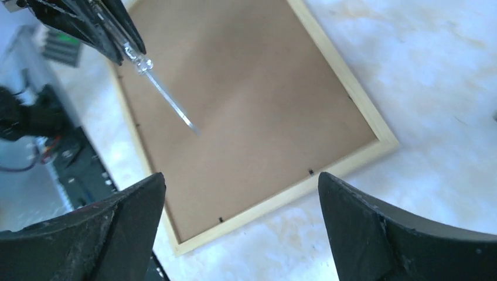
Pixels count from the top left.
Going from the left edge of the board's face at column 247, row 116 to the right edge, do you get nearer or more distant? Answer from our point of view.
Nearer.
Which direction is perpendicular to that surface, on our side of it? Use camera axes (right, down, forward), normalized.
x=-0.43, y=-0.06, z=-0.90
